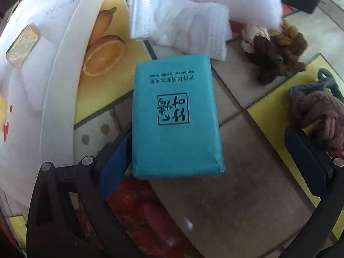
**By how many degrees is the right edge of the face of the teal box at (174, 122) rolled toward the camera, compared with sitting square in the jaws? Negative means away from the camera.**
2

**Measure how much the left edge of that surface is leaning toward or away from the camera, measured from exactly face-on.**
away from the camera by 13 deg

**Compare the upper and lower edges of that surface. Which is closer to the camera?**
the lower edge

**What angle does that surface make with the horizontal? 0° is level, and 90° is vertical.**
2 deg

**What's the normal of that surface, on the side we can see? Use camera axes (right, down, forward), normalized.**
(-0.24, -0.13, -0.96)

